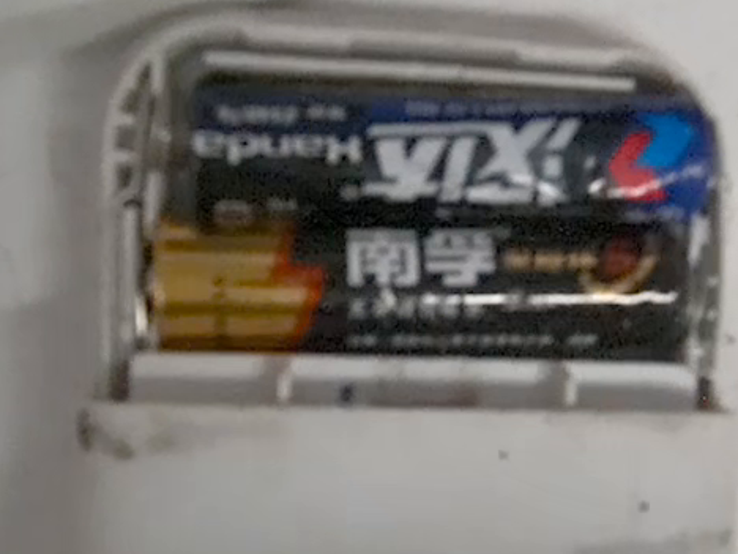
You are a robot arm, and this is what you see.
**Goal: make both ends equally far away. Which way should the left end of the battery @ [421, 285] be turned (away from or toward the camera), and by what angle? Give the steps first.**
Ends: left [147, 287]; right [692, 283]
Axis, right to left (right, down, forward): (-1.00, 0.01, -0.06)
Result: turn it 7° away from the camera

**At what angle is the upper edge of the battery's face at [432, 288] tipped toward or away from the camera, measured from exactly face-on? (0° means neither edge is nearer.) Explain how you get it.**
Normal (right, down, forward): (0.06, -0.03, -1.00)
Result: 1° away from the camera

